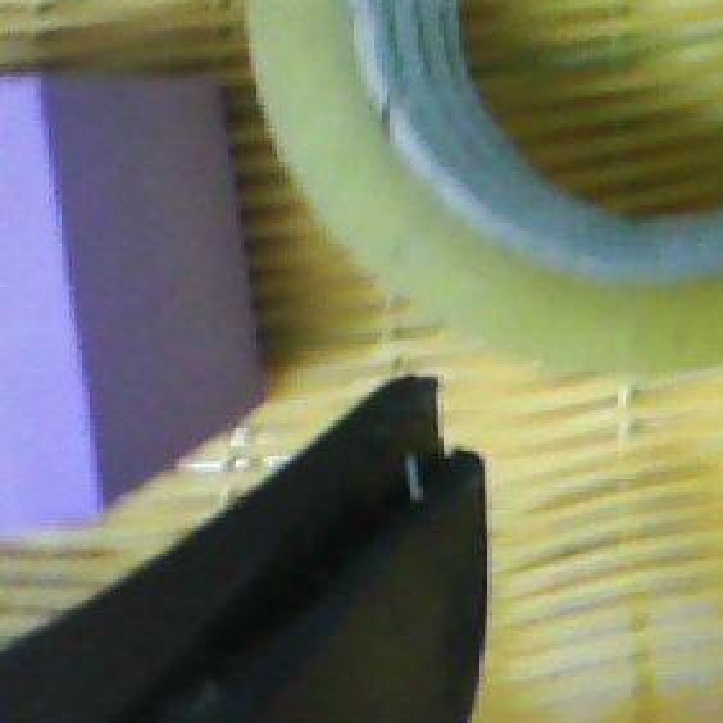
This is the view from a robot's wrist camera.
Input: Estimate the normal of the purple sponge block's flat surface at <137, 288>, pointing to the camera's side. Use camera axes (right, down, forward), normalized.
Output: x=0.94, y=-0.11, z=-0.31
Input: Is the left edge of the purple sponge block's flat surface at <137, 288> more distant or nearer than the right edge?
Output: nearer
